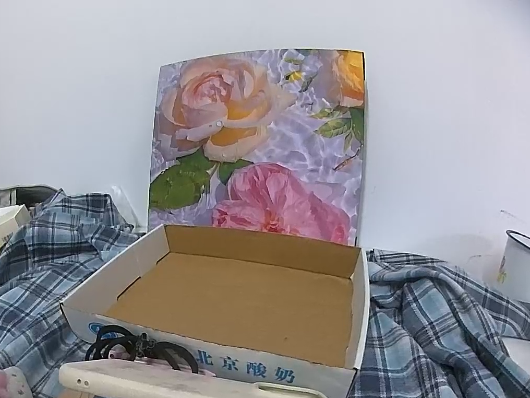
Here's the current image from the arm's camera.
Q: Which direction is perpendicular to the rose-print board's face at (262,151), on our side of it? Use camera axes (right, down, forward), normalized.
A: x=-0.30, y=-0.09, z=-0.95
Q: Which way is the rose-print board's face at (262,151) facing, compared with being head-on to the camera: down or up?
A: up
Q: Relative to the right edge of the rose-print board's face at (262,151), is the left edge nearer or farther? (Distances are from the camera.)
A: farther
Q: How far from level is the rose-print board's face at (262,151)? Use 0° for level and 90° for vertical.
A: 72 degrees
